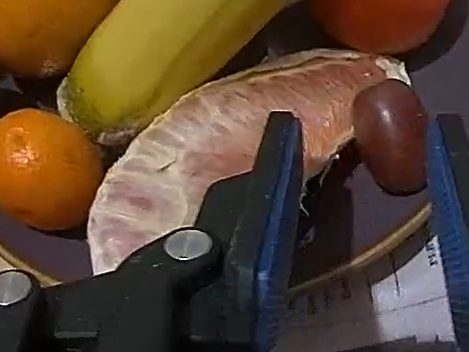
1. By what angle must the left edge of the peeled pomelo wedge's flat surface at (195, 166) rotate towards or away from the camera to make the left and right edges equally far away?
turn it 1° away from the camera
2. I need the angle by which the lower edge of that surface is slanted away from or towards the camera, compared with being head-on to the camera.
31° towards the camera
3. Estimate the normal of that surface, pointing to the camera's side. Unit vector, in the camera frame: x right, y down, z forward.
x=0.07, y=-0.51, z=-0.86
